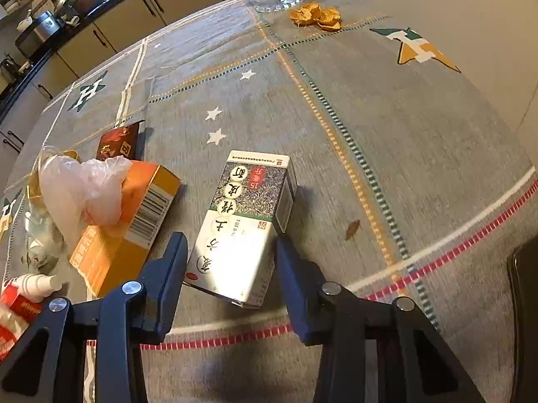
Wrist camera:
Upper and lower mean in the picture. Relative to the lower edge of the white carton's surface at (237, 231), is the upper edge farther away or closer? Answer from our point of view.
Farther away
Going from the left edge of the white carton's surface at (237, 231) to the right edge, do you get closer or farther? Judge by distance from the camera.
Closer
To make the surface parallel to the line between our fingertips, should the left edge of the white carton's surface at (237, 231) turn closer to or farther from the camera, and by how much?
Turn it closer to the camera by 21 degrees
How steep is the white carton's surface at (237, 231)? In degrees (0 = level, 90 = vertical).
1 degree
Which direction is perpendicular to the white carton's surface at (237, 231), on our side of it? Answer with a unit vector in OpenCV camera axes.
[-0.22, -0.44, -0.87]
